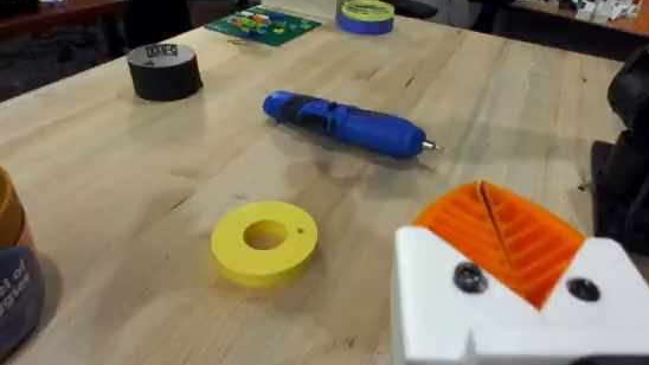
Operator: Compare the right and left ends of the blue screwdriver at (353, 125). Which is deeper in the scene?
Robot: left
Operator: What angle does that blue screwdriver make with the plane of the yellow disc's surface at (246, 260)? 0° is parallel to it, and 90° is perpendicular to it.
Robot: 2 degrees
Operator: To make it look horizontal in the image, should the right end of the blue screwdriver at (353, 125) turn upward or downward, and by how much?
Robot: turn it 16 degrees up
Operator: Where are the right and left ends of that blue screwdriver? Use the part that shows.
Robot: (439, 149) and (264, 100)
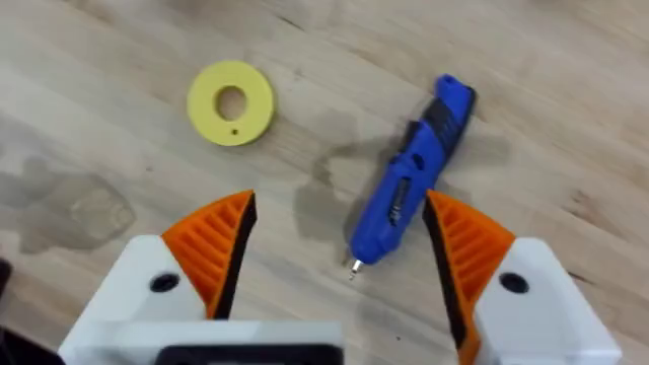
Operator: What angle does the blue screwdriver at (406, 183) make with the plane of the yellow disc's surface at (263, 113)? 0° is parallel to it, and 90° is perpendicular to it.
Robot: 3 degrees
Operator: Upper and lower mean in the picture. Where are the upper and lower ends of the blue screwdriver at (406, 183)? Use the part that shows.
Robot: (467, 84) and (348, 278)
